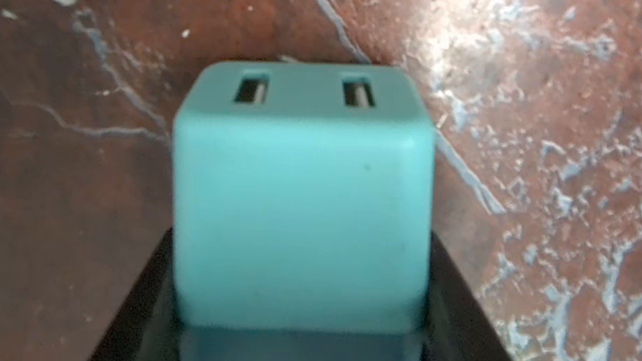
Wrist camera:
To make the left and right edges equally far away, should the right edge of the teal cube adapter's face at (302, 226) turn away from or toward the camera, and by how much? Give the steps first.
Normal (right, down, forward): [0.00, 0.50, -0.87]
Result: turn it away from the camera by 2°
